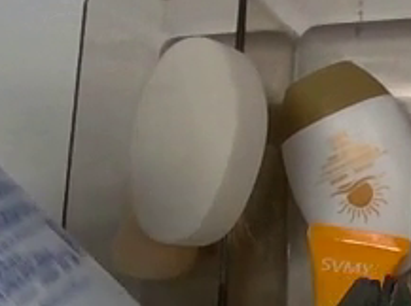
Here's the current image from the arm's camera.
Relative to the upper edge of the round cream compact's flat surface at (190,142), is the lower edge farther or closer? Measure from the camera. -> Closer.
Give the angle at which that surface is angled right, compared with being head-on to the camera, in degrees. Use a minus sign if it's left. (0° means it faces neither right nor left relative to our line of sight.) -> -59
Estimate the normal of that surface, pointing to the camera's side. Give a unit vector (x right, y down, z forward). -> (-0.83, -0.18, -0.52)
